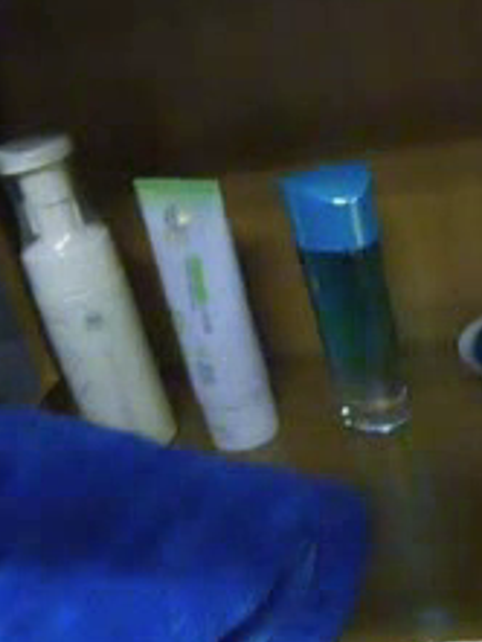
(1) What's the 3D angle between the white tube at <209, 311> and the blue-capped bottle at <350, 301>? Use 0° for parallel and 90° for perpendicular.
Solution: 10°.
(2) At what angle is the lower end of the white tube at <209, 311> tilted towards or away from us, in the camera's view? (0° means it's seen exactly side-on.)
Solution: 12° away from us.
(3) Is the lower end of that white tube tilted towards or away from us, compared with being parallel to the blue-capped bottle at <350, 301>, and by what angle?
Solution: 10° towards us.
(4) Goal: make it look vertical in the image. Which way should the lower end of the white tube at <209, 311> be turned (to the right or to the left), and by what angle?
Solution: Turn it 16° to the left.
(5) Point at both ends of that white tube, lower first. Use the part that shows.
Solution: <250, 451> and <172, 171>
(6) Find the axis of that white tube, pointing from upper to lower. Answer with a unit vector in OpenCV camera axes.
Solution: [0.23, 0.95, 0.22]
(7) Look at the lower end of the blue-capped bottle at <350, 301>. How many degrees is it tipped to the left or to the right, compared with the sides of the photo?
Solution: 11° to the right.
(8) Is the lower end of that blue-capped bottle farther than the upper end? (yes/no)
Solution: Yes.
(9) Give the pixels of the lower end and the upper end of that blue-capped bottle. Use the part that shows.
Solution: <378, 437> and <324, 166>
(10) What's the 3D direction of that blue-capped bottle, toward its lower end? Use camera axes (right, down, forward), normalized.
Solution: [0.22, 0.90, 0.38]
